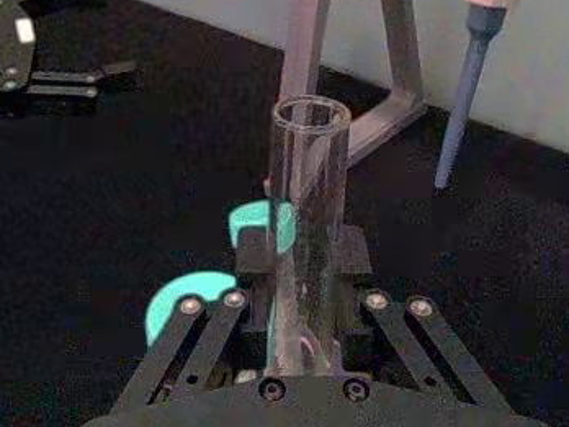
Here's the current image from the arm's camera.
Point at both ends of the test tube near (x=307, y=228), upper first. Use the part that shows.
(x=310, y=95) and (x=303, y=376)
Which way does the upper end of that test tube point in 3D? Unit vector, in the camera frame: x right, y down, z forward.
x=0.02, y=-0.88, z=-0.48
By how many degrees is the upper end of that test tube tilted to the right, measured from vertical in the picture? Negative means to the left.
2
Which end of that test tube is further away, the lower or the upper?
the lower end
